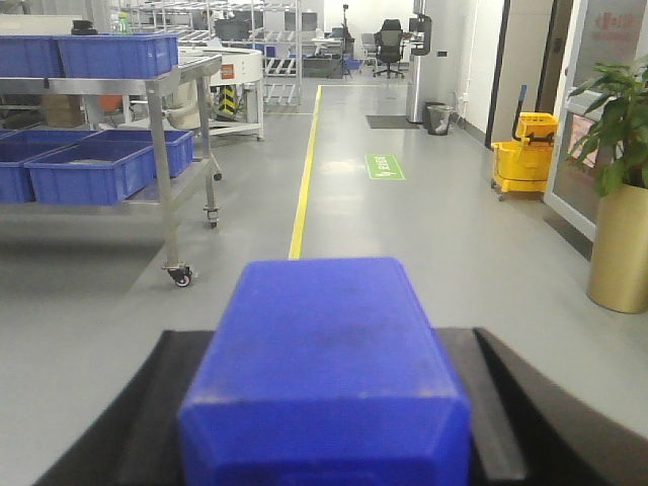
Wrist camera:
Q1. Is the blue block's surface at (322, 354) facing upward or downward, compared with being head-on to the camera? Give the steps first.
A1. Normal (right, down, forward): [-0.06, -0.92, -0.40]
Result: up

